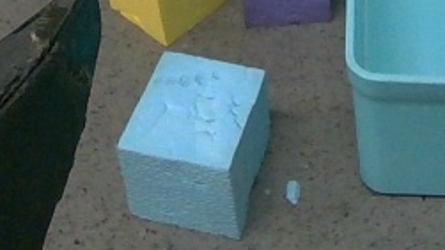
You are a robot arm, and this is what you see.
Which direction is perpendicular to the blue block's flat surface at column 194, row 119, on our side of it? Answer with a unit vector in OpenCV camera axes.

x=-0.11, y=-0.59, z=-0.80

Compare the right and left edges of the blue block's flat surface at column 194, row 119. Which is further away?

Left

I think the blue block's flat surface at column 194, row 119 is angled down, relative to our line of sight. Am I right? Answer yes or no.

No

